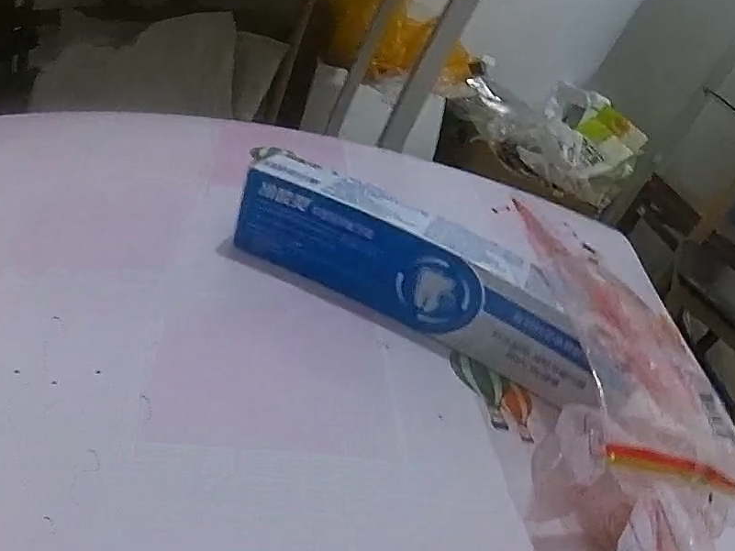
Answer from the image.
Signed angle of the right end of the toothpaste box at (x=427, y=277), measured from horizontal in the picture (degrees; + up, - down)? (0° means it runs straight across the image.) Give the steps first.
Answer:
Ends: right (x=605, y=389); left (x=240, y=185)
Result: -29
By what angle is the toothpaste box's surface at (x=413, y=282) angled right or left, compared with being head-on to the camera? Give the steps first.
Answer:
Normal (right, down, forward): x=-0.33, y=0.35, z=-0.88
Result: 17 degrees left
